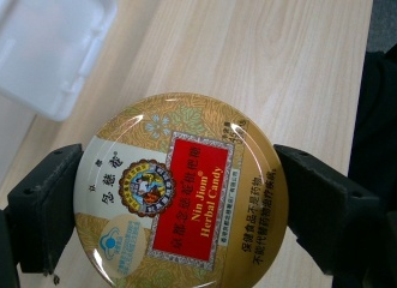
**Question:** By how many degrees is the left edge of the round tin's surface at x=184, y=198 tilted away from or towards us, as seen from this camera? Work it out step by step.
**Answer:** Normal (right, down, forward): [0.15, -0.11, -0.98]
Result: 5° towards.

